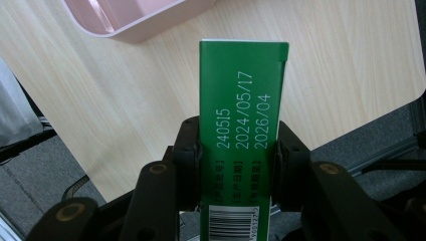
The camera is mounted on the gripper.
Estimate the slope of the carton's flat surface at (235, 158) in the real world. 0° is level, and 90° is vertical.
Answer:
9°
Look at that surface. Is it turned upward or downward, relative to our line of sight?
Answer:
downward
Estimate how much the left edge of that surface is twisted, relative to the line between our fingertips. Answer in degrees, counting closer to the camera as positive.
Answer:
-2
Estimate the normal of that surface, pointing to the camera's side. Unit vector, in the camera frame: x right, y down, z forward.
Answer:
[-0.03, 0.25, -0.97]
